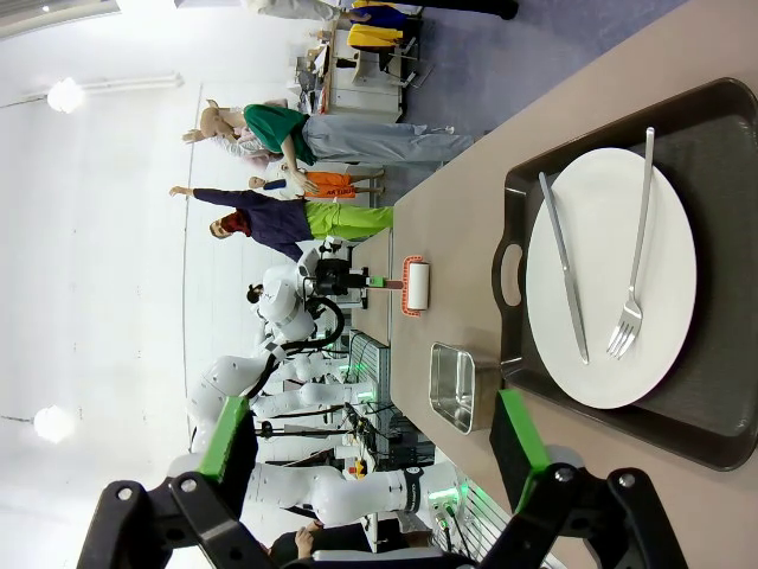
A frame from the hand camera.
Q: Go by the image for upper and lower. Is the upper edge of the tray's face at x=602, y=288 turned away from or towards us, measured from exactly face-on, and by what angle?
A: away by 2 degrees
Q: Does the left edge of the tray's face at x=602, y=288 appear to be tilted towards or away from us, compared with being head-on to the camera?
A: away
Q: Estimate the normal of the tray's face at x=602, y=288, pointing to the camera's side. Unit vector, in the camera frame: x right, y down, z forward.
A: (-0.95, -0.02, -0.32)
